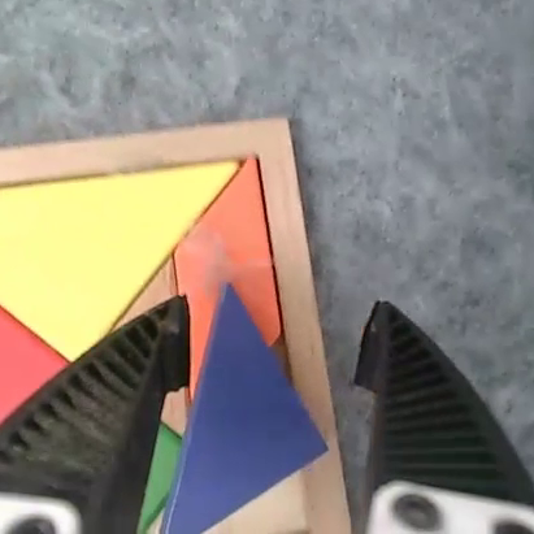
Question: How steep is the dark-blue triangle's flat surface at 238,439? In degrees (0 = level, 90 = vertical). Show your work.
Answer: Normal (right, down, forward): (0.08, -0.07, -0.99)
Up: (0.07, -0.12, -0.99)
Result: 2 deg.

